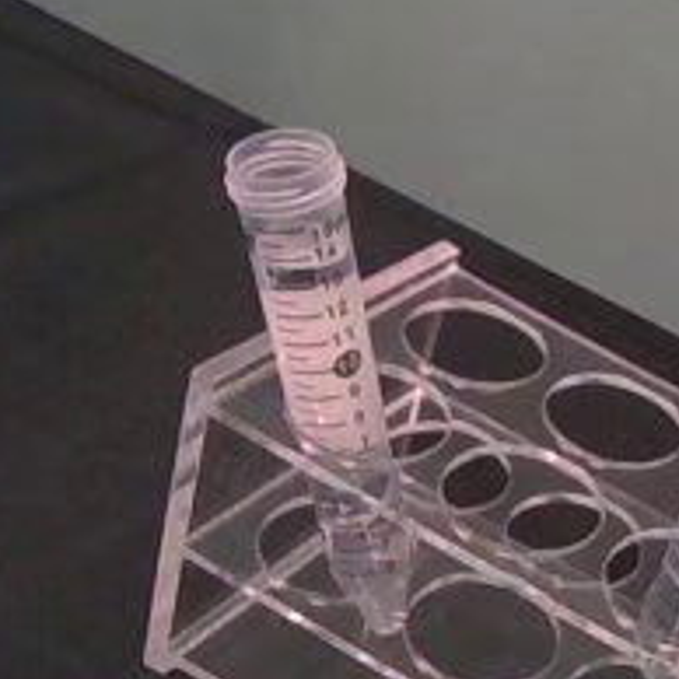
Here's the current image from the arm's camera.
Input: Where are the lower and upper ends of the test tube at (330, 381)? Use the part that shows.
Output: (393, 631) and (269, 130)
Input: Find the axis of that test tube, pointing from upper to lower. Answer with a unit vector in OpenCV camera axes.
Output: [0.19, 0.80, 0.57]
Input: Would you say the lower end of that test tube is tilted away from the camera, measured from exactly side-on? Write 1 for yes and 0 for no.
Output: 1
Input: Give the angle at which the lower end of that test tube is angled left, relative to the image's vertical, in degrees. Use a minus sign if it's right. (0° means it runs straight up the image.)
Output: -14
